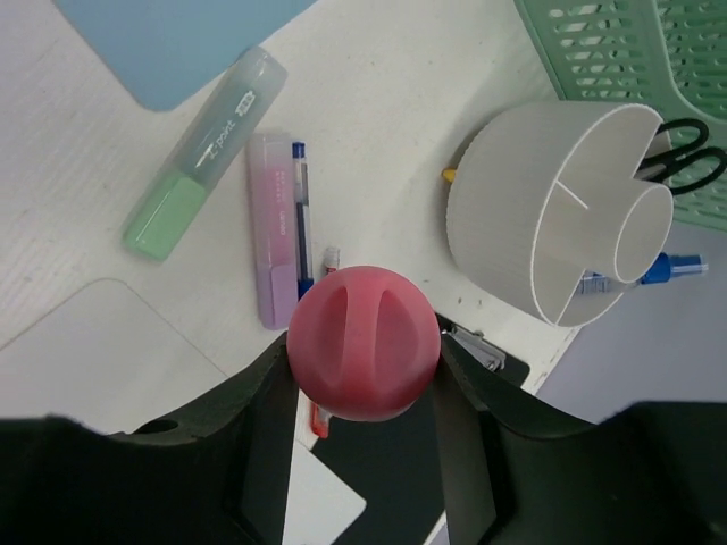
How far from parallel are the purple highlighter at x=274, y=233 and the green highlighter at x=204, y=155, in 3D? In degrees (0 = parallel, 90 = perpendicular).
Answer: 38 deg.
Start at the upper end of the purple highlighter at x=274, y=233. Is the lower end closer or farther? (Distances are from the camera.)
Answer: Farther.
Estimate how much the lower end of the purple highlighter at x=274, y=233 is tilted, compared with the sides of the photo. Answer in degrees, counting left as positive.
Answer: -2
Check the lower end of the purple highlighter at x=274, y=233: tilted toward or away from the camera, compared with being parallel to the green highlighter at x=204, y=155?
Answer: Away.
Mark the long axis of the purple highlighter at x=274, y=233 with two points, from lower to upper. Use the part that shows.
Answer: x=278, y=329 and x=270, y=133
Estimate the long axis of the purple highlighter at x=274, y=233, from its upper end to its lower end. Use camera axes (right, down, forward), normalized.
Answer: (-0.02, 0.95, 0.32)
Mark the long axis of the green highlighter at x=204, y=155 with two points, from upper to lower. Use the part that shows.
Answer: x=271, y=56 and x=138, y=253
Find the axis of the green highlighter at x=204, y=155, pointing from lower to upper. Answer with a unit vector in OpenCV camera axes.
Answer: (0.53, -0.84, 0.07)
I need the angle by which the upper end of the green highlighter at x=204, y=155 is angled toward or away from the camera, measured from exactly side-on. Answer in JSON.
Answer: {"direction": "away", "degrees": 6}
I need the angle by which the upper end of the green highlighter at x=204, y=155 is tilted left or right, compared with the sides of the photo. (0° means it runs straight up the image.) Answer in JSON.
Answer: {"direction": "right", "degrees": 34}
